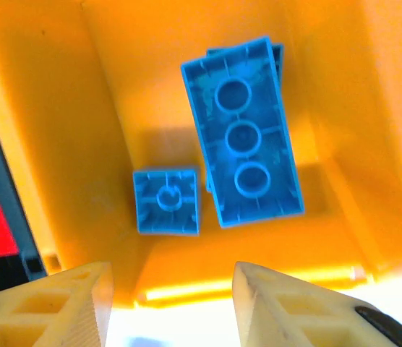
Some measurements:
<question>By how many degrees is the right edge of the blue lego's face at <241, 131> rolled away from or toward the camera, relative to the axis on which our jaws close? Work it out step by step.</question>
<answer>Normal (right, down, forward): (-0.11, 0.19, -0.98)
Line between the fingertips: (0.99, 0.01, 0.10)
Result: toward the camera by 12 degrees</answer>
